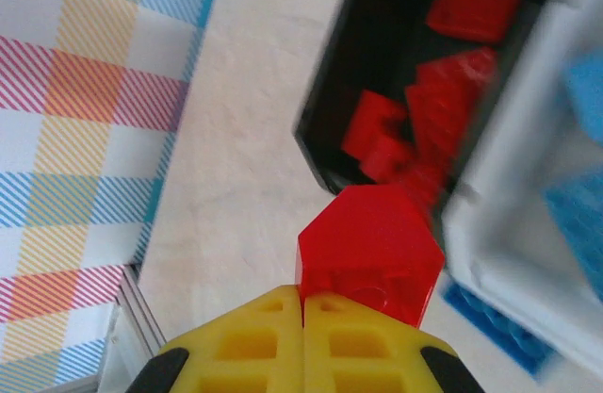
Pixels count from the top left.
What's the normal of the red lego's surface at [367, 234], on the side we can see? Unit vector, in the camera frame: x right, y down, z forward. [0.06, -0.82, -0.56]
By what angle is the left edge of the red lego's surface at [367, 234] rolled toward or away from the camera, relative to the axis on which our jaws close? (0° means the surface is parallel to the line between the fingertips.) Toward the camera by 4°.
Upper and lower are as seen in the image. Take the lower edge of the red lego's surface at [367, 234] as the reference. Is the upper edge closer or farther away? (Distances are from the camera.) Farther away.
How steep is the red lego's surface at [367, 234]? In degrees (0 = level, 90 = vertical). 69°.
